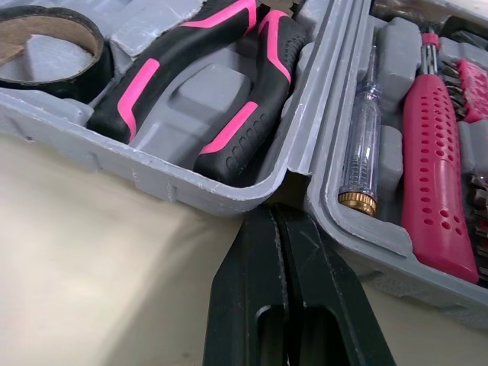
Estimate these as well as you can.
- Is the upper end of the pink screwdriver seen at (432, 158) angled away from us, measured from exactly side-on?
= Yes
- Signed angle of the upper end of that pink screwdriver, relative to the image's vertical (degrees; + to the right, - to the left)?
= -4
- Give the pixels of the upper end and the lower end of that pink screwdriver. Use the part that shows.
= (423, 34) and (440, 280)
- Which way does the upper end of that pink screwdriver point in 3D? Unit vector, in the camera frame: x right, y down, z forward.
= [0.31, -0.77, 0.56]
